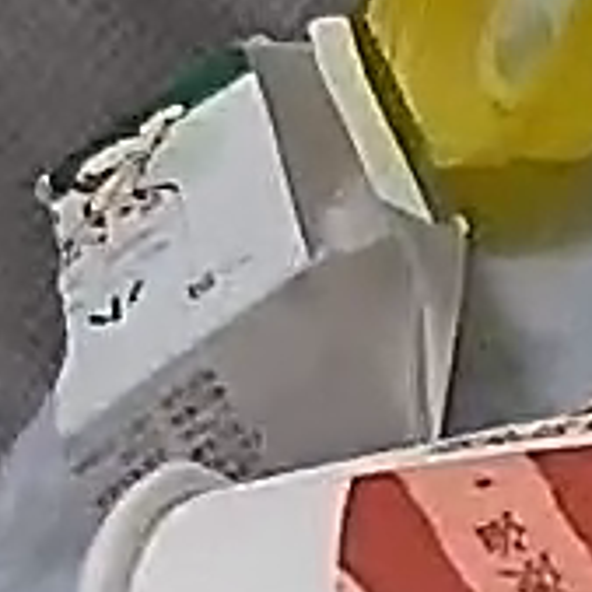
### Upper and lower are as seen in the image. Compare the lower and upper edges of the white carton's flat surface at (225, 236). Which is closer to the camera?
lower

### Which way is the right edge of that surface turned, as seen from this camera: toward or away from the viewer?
toward

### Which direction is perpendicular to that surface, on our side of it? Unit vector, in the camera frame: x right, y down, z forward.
[-0.52, -0.74, -0.41]

